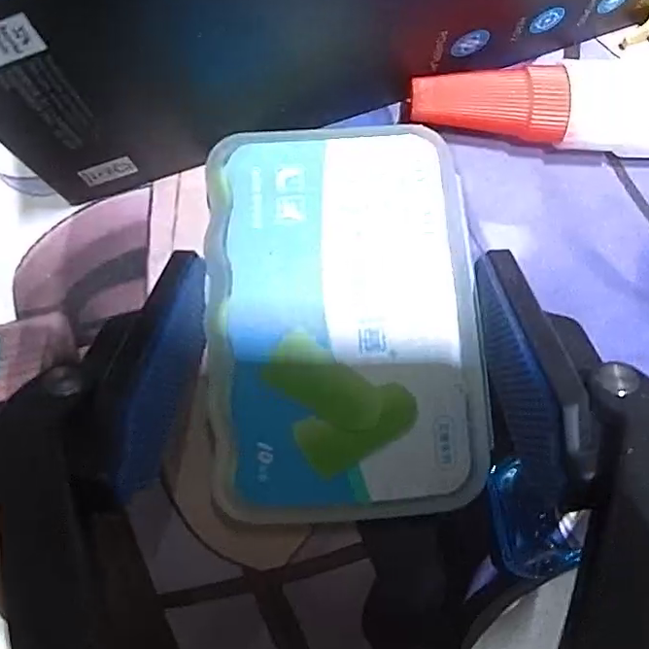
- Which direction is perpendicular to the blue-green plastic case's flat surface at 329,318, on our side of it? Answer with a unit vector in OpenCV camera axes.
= [0.00, -0.12, -0.99]
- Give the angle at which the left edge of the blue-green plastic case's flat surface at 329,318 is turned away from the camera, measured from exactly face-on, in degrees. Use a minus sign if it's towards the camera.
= -1
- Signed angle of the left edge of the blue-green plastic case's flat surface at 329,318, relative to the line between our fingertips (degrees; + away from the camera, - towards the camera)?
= -1
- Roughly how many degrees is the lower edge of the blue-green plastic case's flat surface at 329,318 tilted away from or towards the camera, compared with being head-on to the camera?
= Towards the camera by 7°
